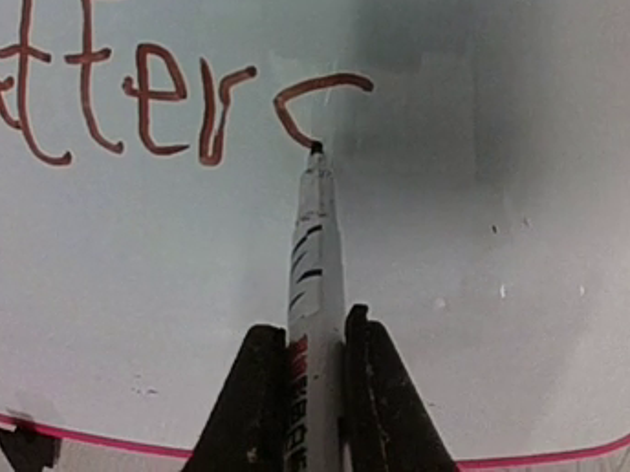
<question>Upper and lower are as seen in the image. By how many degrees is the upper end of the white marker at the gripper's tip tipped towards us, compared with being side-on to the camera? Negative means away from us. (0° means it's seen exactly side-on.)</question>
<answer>-63</answer>
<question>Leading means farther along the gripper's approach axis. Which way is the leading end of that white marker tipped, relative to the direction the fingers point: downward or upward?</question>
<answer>downward</answer>
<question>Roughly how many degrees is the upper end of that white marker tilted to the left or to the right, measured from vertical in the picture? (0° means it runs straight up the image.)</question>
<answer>0°</answer>
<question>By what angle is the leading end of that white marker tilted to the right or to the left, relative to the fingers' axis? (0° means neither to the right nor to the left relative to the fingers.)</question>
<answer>0°</answer>
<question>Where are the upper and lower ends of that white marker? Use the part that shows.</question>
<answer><317, 143> and <315, 471></answer>
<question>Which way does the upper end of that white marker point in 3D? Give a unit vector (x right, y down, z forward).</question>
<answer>x=0.00, y=-0.45, z=0.89</answer>
